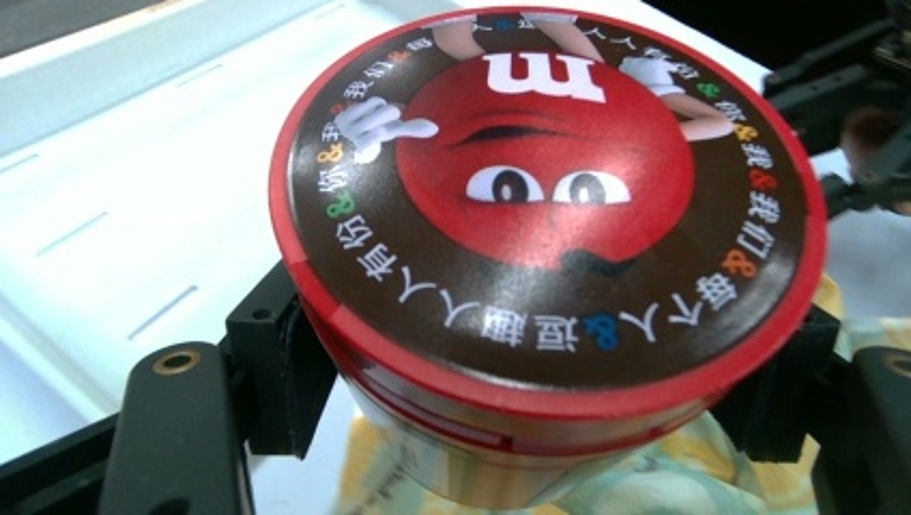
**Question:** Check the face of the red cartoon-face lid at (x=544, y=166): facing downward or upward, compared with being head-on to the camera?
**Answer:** Up

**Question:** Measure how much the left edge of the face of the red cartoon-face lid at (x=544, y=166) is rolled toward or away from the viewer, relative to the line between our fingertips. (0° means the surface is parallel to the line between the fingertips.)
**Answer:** Toward by 1°

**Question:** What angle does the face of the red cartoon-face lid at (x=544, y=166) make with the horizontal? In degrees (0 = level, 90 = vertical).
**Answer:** 10°

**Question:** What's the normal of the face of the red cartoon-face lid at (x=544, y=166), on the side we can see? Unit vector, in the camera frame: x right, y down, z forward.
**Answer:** x=0.01, y=-0.51, z=-0.86

